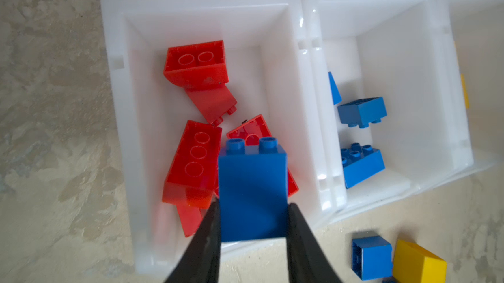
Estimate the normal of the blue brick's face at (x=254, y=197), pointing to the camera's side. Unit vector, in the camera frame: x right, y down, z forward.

x=0.01, y=0.22, z=-0.98

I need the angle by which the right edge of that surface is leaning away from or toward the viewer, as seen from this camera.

Away from the viewer by 1 deg.

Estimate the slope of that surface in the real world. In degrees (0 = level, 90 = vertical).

12 deg.

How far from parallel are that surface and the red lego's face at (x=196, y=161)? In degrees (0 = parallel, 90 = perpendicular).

62 deg.

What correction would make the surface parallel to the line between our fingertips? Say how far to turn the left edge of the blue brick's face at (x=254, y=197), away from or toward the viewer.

Turn it away from the viewer by 1 deg.

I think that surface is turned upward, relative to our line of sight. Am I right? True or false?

False.

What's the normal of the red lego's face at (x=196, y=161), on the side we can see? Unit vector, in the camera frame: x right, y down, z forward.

x=0.25, y=-0.73, z=-0.64

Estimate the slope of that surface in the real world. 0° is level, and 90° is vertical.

54 deg.

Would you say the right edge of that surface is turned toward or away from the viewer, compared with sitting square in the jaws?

Away from the viewer.

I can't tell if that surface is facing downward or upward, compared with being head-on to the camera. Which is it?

Upward.

